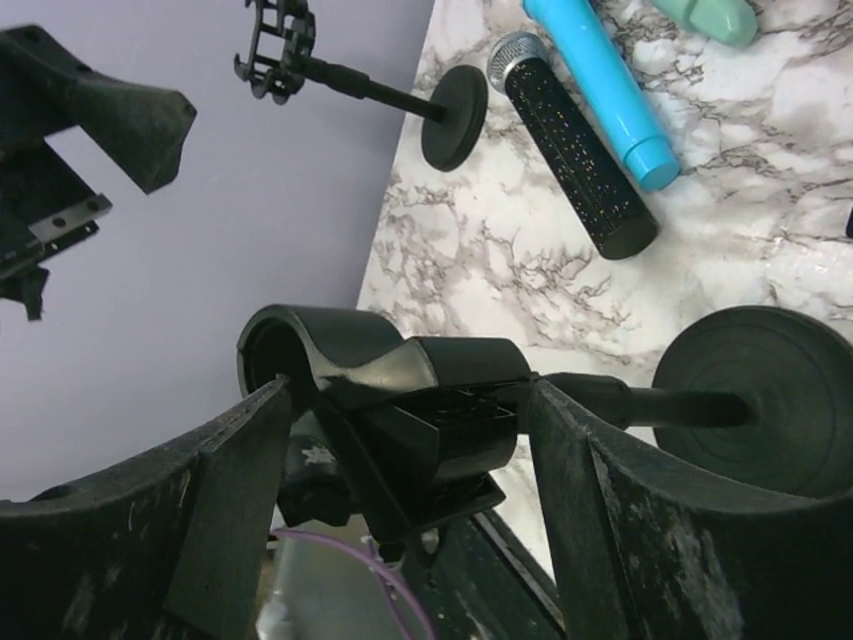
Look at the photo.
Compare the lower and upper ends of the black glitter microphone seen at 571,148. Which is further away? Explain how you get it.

Ends: upper 502,38; lower 637,253
Axis, lower to upper (right, down, forward): [-0.25, -0.81, 0.53]
Result: upper

